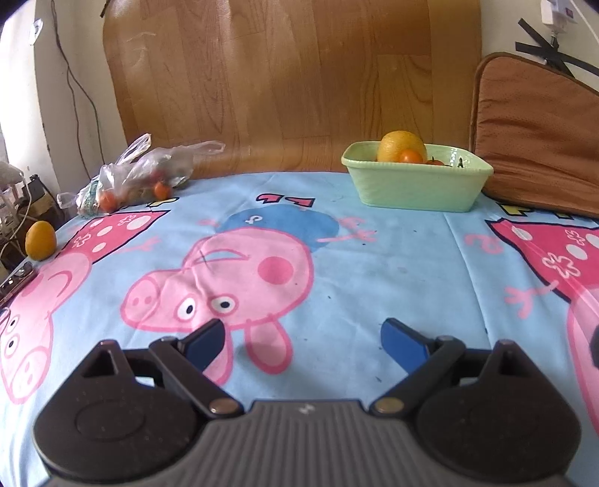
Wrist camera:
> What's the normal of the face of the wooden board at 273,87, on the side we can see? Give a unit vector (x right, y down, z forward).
[-0.26, 0.58, -0.77]
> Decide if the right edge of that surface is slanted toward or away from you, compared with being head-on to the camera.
toward
